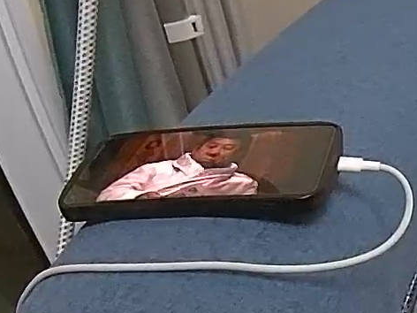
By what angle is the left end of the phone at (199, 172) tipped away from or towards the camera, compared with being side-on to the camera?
away from the camera by 21 degrees
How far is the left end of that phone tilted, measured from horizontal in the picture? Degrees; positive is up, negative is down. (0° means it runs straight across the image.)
-4
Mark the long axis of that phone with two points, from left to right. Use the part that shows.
(58, 186) and (342, 165)
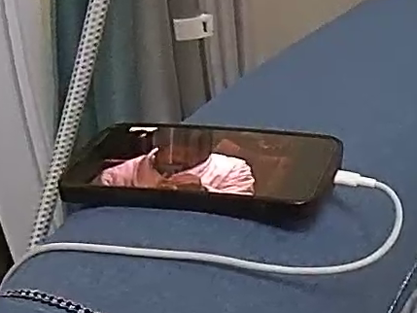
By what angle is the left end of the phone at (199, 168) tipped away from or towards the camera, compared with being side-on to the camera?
away from the camera by 20 degrees
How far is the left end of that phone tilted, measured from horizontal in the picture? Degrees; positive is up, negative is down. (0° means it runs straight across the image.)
3
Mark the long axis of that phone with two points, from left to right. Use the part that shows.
(62, 163) and (338, 180)
